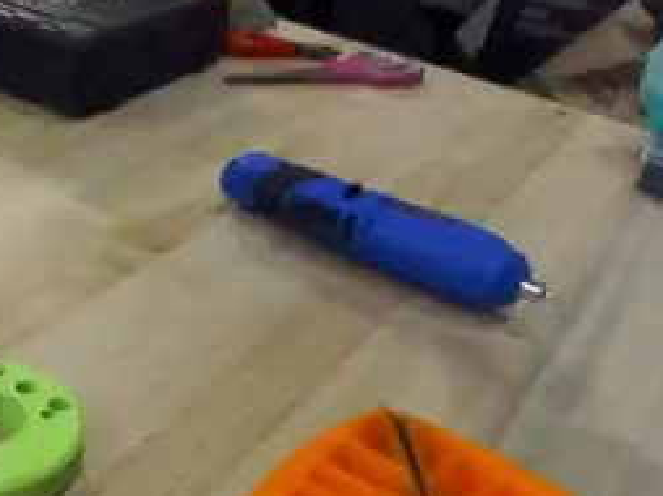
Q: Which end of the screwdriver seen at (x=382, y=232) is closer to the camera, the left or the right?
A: Right.
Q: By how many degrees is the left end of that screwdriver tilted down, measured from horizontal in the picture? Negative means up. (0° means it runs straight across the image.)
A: -22
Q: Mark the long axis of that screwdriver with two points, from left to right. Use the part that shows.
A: (x=224, y=166) and (x=548, y=300)
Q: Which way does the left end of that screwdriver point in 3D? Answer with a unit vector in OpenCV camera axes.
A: x=-0.85, y=-0.38, z=0.36
